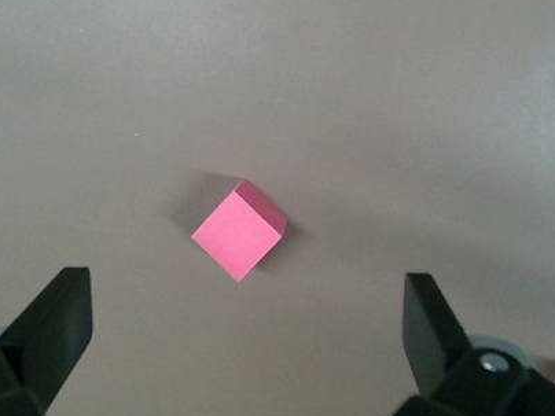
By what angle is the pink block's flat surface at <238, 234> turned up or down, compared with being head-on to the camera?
Down by 18 deg.
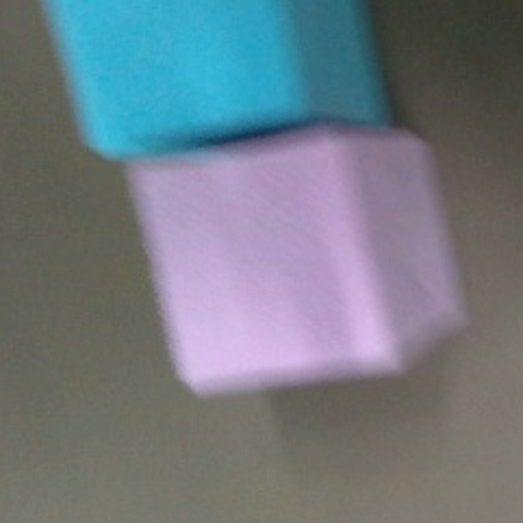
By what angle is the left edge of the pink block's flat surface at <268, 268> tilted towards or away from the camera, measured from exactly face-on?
Away by 32 deg.
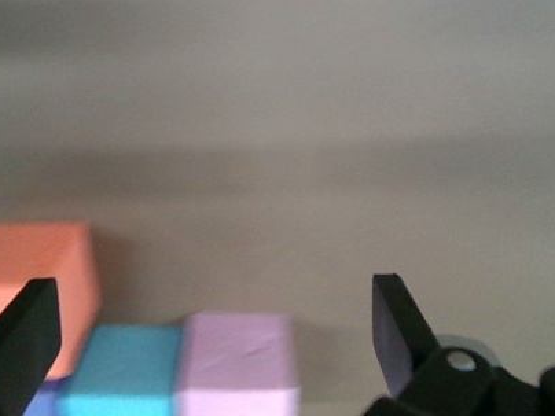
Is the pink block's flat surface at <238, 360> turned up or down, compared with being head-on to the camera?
Up.
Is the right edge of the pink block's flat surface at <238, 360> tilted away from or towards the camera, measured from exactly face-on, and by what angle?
Towards by 2 deg.
